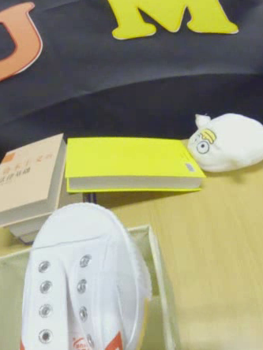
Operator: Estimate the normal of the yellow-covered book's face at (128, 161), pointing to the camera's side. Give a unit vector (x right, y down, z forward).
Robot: x=0.13, y=-0.78, z=-0.61
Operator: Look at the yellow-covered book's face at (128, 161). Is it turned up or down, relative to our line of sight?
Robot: Up
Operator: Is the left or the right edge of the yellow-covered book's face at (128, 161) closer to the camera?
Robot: Left
